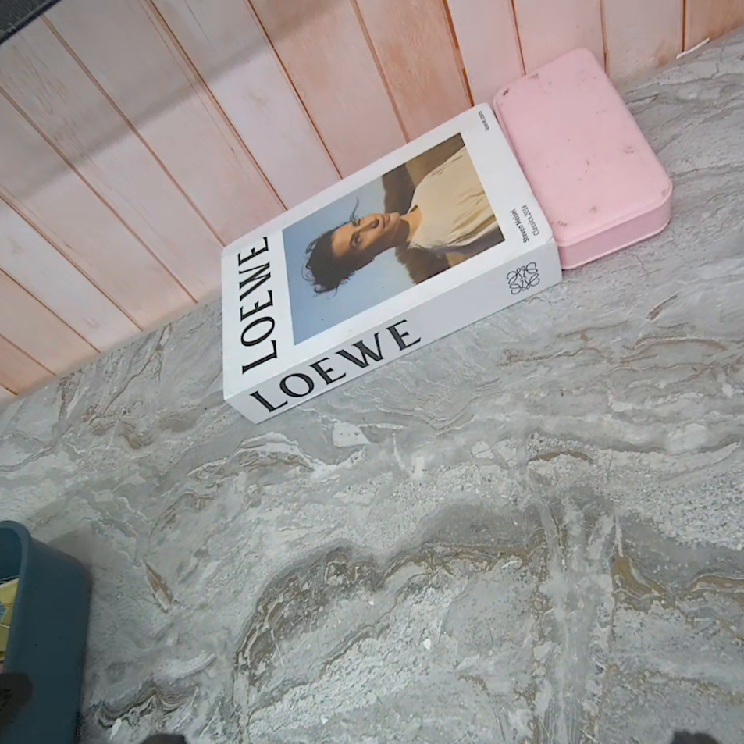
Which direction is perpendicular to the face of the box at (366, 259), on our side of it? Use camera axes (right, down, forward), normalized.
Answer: (-0.44, -0.55, -0.71)
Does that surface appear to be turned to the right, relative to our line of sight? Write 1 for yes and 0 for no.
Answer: 0
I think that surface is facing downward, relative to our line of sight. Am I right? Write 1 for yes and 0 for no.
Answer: 0
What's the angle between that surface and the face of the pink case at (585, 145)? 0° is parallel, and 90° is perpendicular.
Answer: 5 deg.
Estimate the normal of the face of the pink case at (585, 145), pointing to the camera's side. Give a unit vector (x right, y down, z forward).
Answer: (-0.37, -0.57, -0.74)
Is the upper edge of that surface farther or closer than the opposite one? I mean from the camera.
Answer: Farther.
